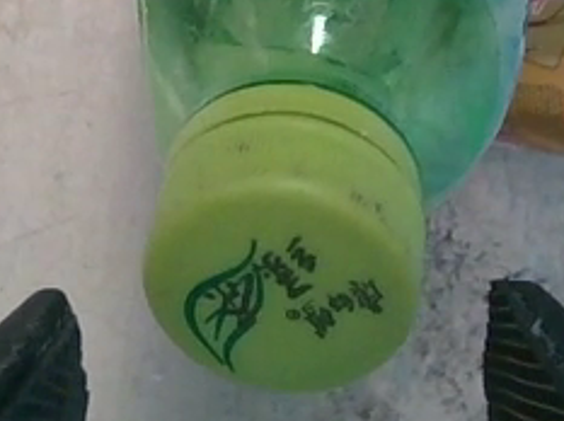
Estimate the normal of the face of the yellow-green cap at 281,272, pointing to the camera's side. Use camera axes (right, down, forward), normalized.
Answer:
[-0.09, 0.60, -0.80]
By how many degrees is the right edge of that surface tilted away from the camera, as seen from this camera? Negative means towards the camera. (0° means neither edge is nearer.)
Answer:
-7
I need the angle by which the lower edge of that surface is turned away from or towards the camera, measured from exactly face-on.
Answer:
away from the camera by 40°
